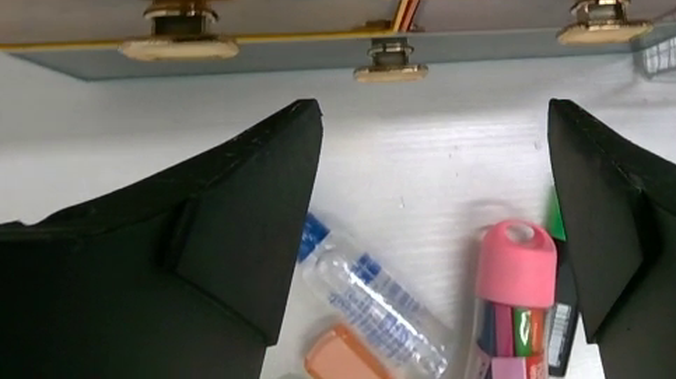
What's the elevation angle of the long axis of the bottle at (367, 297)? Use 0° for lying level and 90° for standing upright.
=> 1 deg
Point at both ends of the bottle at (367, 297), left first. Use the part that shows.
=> (295, 227) and (444, 372)
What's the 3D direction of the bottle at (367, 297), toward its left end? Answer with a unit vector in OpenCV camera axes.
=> x=-0.72, y=-0.69, z=0.01
